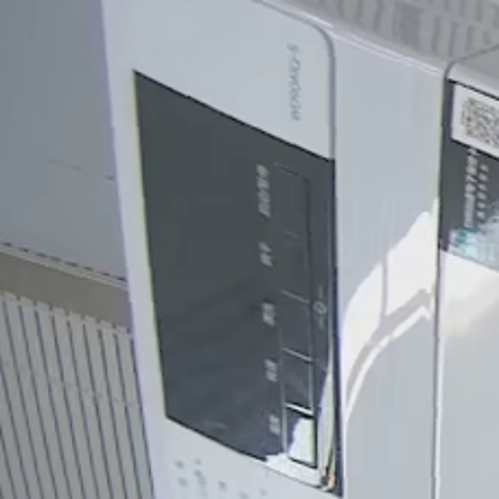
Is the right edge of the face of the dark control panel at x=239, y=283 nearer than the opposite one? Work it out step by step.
Normal (right, down, forward): x=-0.69, y=0.32, z=-0.64
Result: yes
